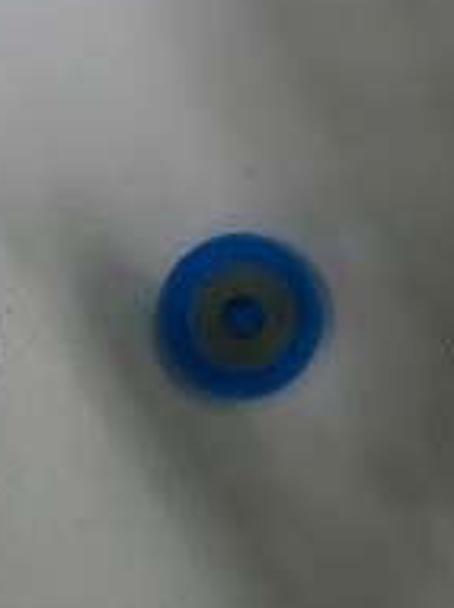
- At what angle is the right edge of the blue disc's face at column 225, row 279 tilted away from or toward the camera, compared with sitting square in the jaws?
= 2 deg toward the camera
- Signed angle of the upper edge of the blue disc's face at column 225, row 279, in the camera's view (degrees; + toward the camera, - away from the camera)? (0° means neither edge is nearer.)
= 4
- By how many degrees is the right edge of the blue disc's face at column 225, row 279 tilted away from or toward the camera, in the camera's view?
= 2 deg away from the camera
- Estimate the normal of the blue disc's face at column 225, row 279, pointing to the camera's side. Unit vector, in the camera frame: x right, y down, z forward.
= (0.05, 0.11, -0.99)
